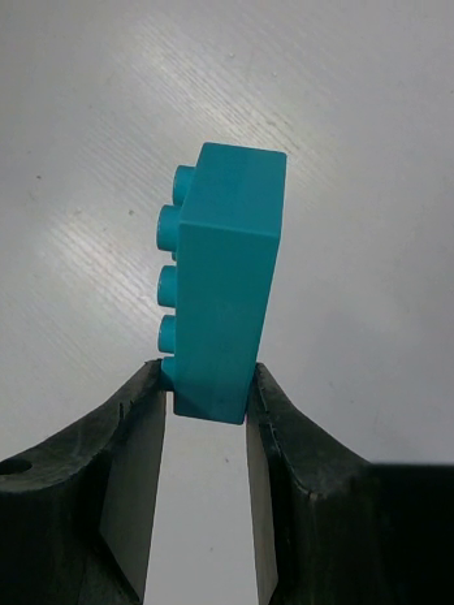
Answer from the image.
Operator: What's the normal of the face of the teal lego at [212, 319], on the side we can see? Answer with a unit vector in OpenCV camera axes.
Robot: (-0.10, 0.69, -0.72)
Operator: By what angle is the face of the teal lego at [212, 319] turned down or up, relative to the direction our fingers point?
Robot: Up by 5°.
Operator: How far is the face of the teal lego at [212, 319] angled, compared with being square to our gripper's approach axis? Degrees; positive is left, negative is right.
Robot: 6
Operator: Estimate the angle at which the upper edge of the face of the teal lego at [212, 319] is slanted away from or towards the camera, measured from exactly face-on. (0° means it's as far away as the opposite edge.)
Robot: Towards the camera by 46°.
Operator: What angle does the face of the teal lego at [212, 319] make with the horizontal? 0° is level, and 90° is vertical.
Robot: 39°.
